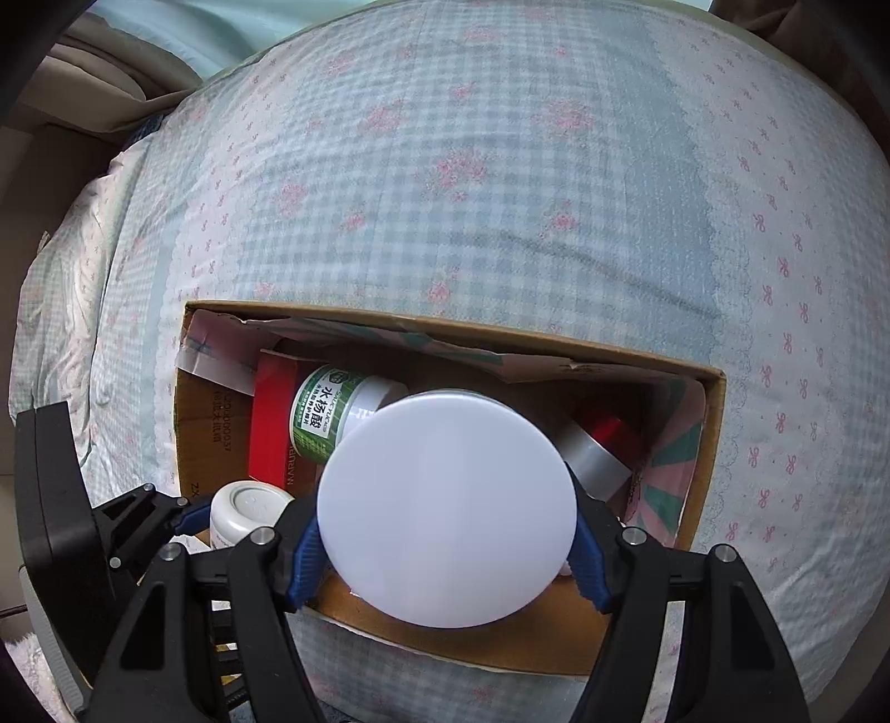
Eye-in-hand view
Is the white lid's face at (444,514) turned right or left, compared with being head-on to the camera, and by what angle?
Left by 3 deg

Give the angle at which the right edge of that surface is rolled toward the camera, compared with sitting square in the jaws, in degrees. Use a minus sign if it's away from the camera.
3

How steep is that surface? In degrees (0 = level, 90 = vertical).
14 deg

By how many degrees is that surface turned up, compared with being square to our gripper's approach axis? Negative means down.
18

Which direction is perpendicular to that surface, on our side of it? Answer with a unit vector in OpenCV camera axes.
[-0.05, -0.12, -0.99]

